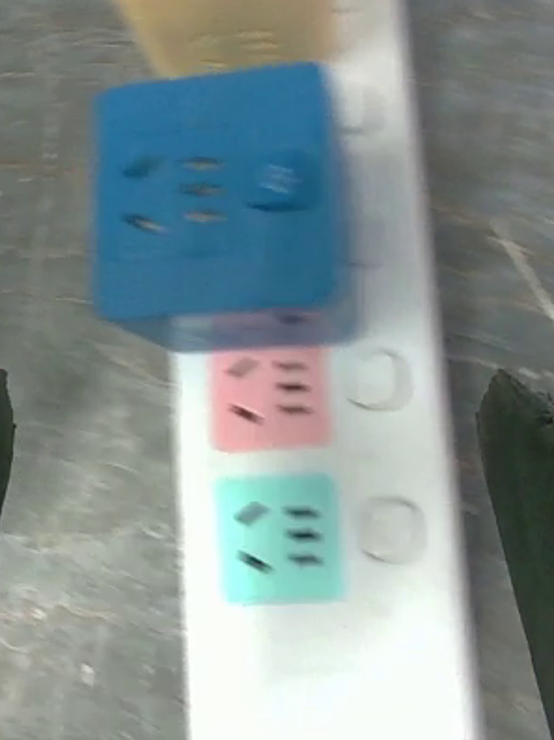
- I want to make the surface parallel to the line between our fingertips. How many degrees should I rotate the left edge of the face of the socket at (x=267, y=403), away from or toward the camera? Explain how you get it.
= Normal (right, down, forward): [-0.14, -0.10, -0.99]
Line between the fingertips: [1.00, 0.00, 0.03]
Result: Turn it 9° toward the camera
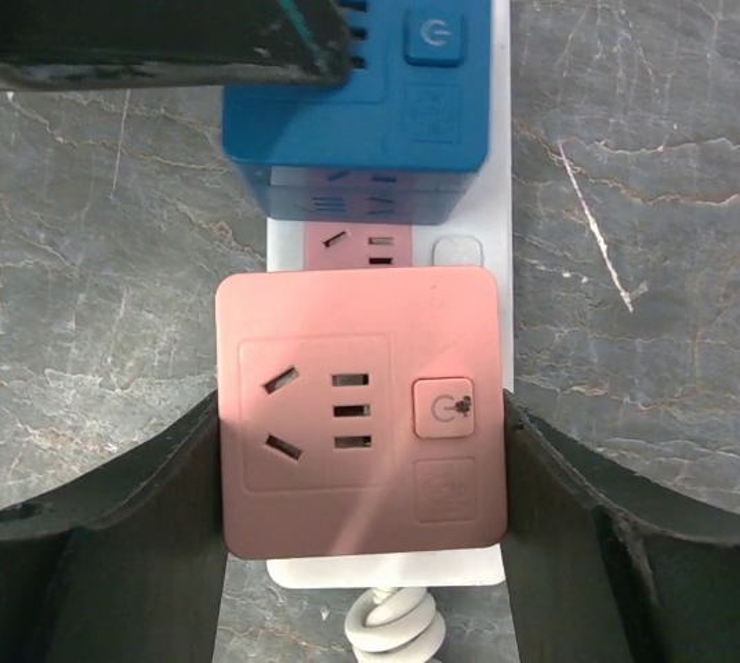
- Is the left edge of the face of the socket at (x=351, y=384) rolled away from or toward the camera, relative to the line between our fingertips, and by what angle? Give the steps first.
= Normal (right, down, forward): [0.04, -0.05, -1.00]
Line between the fingertips: [1.00, 0.00, -0.01]
Result: 3° toward
